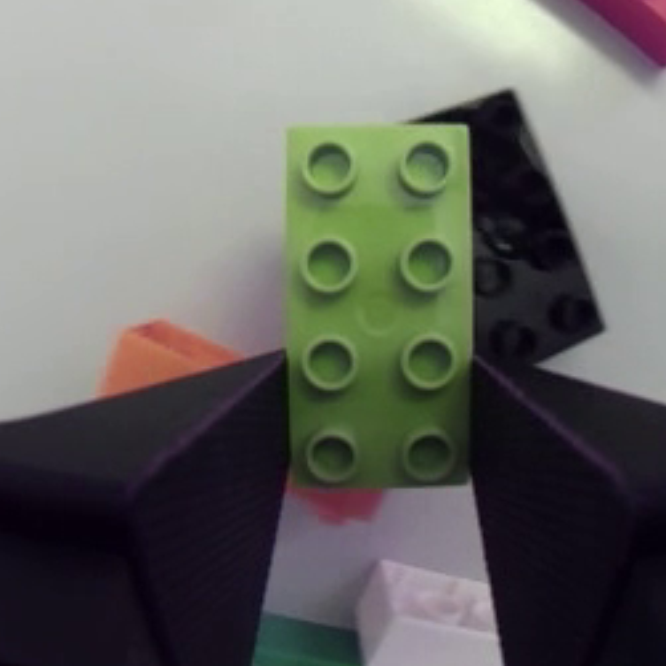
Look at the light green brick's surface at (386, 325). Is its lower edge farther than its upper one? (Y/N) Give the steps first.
Normal (right, down, forward): x=-0.10, y=0.19, z=-0.98
Result: Y
